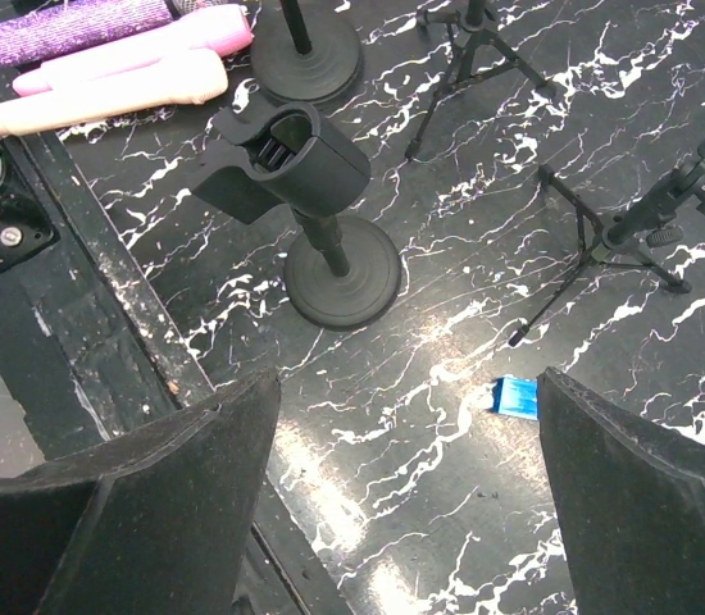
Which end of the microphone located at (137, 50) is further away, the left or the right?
Left.

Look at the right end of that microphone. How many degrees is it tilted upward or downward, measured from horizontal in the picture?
16° up.

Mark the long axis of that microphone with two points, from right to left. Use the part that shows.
(247, 19) and (12, 85)

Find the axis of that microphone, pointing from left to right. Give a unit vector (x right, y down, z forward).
x=0.96, y=-0.27, z=-0.11

